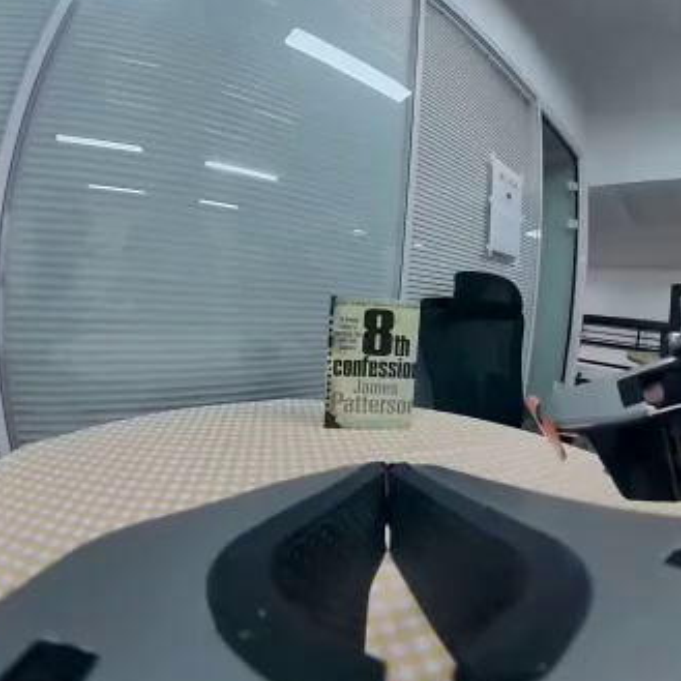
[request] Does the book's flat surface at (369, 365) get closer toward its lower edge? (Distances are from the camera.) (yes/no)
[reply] no
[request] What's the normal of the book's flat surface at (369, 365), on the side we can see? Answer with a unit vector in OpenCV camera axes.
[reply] x=0.02, y=0.13, z=-0.99
